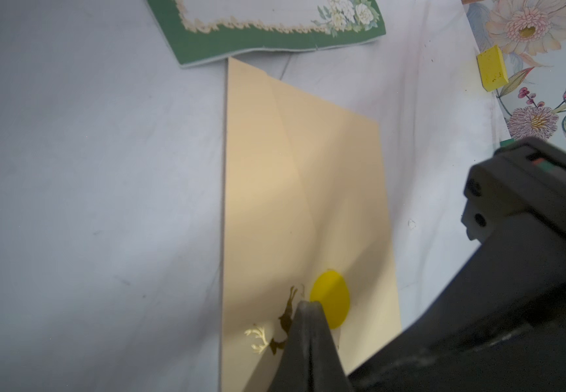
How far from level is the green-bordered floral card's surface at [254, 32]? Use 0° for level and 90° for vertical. 1 degree
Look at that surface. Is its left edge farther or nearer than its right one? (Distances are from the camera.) nearer
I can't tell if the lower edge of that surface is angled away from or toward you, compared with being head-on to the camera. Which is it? toward me
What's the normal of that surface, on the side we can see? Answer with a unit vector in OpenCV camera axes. x=0.49, y=-0.18, z=-0.85
